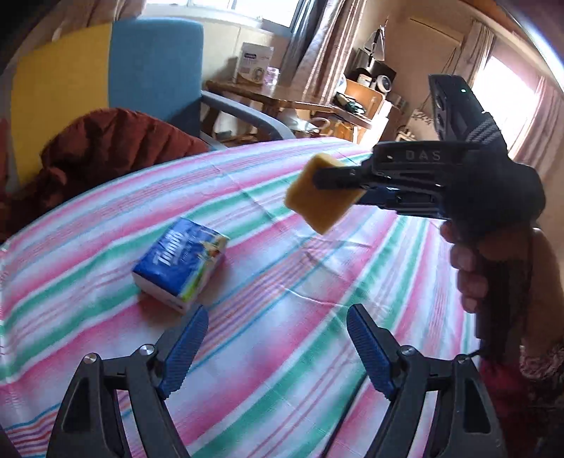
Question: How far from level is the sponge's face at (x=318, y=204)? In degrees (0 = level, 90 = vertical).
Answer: 83°.

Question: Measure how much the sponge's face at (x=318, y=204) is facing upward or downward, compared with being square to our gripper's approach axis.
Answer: 13° down.

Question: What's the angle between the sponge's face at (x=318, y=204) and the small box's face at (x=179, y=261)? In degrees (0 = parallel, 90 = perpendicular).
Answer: 84°.

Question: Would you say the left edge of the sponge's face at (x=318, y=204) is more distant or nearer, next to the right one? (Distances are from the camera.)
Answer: More distant.

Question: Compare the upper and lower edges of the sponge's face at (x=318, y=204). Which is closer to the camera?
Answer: Upper.

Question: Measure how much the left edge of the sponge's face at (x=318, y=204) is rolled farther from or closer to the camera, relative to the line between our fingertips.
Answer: 33° farther.

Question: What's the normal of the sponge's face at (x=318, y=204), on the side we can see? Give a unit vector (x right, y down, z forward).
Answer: [-0.53, 0.34, -0.78]

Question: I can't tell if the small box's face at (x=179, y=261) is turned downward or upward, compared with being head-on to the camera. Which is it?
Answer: Up.

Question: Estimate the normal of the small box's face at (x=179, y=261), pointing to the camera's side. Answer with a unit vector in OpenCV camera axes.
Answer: [0.33, -0.69, -0.65]

